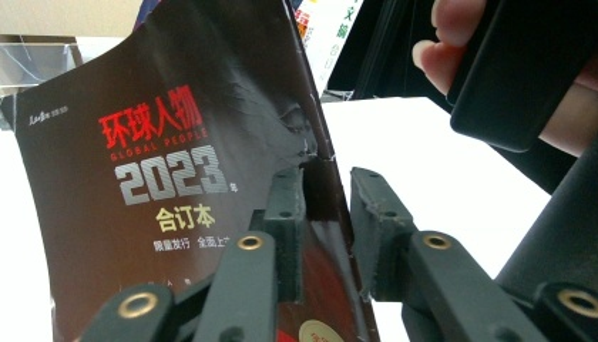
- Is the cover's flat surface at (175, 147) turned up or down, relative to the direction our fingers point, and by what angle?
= 11 degrees up
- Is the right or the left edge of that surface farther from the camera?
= The left edge
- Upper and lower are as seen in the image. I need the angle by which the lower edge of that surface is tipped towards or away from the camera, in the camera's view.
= 5 degrees away from the camera
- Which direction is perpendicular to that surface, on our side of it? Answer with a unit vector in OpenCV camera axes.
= x=-0.33, y=0.12, z=-0.93
